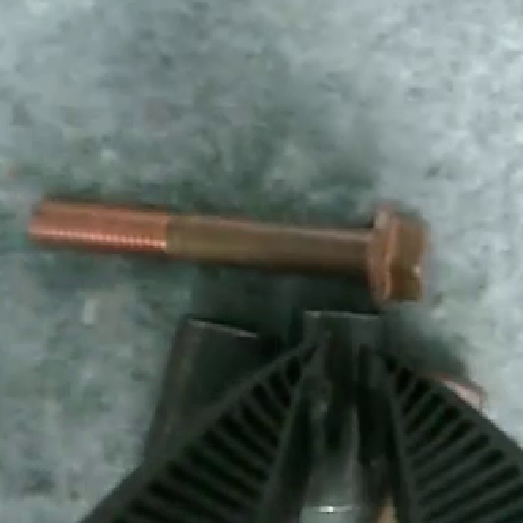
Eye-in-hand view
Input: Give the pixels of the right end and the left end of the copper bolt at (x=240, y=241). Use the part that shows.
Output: (x=427, y=259) and (x=29, y=220)
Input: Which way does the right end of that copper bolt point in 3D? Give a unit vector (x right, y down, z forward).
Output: [0.98, 0.10, -0.17]
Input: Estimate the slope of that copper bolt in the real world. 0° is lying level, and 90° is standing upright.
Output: 0 degrees
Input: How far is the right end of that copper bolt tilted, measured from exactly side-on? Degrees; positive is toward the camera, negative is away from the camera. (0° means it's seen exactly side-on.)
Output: 12
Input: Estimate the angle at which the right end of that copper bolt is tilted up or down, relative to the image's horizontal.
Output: down by 6 degrees
